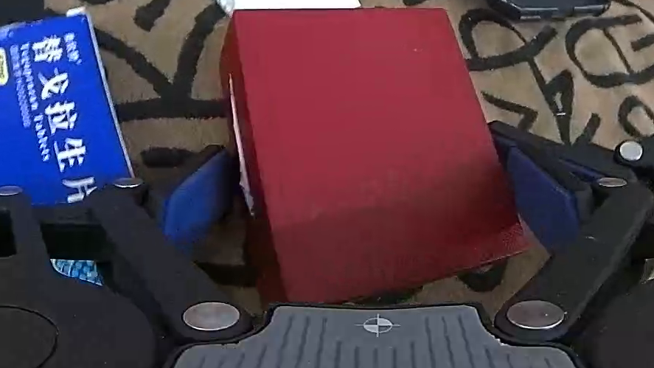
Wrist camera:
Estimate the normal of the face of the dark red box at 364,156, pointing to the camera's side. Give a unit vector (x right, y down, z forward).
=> [0.19, -0.21, -0.96]
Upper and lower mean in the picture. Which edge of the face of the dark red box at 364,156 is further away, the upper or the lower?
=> Upper
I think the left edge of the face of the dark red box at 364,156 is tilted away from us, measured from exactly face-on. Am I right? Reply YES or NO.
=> NO
